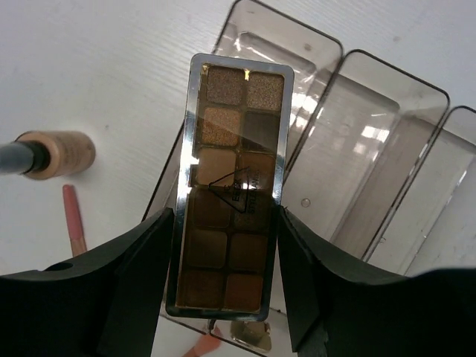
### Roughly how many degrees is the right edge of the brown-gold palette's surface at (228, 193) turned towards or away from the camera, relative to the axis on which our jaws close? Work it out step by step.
Normal (right, down, forward): (0.08, 0.00, -1.00)
Line between the fingertips: (1.00, 0.01, 0.00)
Result: 5° away.

